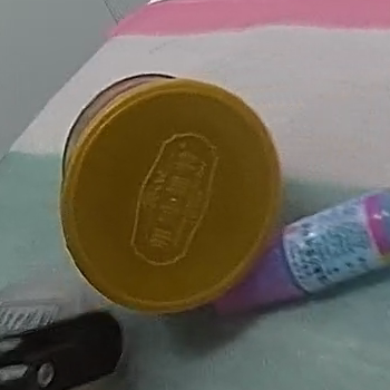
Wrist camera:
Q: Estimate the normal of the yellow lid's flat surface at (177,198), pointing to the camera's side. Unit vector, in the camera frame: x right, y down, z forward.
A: (0.19, 0.25, -0.95)
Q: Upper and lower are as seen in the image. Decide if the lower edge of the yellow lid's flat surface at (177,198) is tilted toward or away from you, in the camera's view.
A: away from me
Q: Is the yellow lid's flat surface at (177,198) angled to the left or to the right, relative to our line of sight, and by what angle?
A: to the right by 10°
